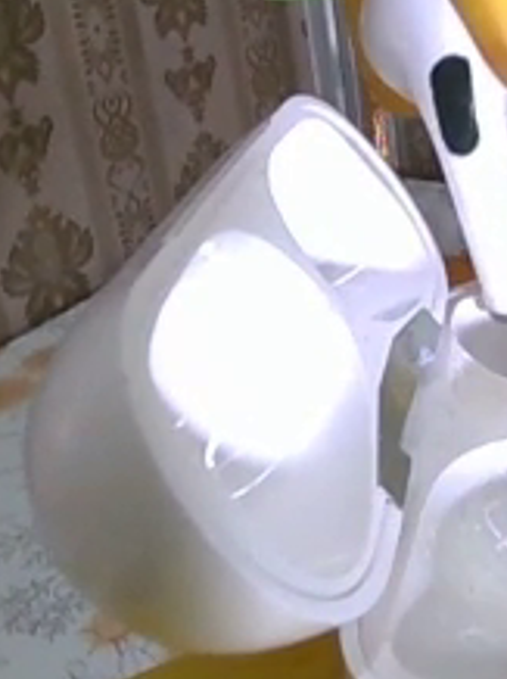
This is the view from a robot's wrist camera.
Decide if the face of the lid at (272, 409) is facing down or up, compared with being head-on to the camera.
up
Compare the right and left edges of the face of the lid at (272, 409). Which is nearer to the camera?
left
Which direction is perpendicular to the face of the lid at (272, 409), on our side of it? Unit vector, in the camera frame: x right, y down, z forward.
[0.71, -0.53, -0.45]
